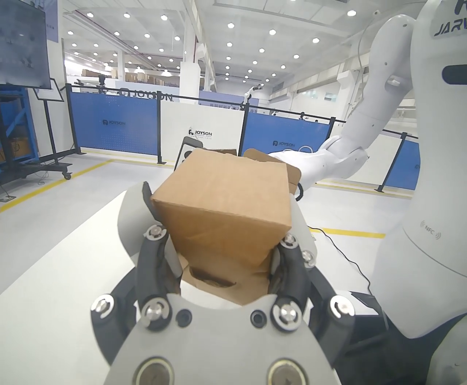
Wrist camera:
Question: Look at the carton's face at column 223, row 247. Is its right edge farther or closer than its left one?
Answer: Closer.

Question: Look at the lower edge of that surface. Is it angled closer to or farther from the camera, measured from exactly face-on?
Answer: Farther from the camera.

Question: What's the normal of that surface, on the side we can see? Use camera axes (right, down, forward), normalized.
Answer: (-0.17, 0.54, -0.82)

